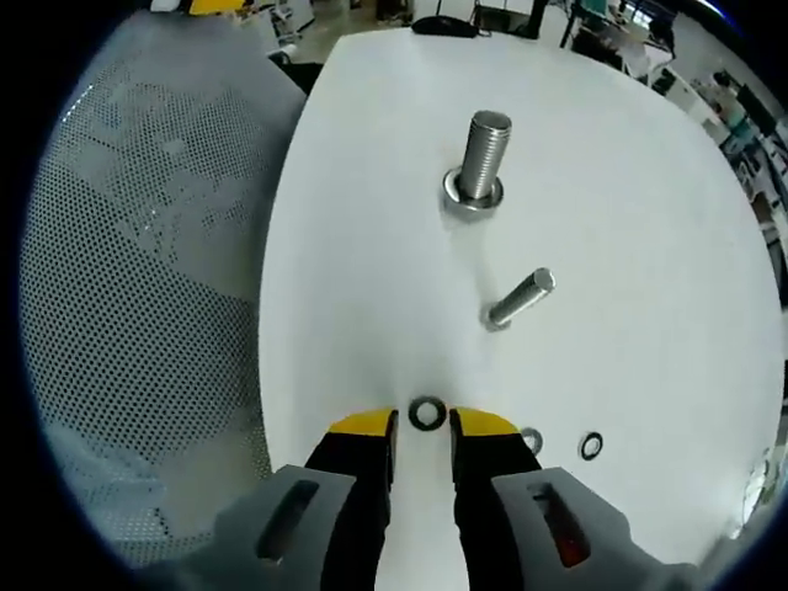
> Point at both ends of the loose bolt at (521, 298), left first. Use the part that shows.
(489, 323) and (552, 273)
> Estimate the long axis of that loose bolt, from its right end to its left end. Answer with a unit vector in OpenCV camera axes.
x=0.08, y=0.30, z=0.95
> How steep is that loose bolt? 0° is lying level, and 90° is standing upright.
89°.
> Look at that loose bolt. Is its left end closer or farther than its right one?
Farther.
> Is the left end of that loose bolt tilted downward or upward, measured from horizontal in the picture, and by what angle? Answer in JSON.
{"direction": "down", "degrees": 38}
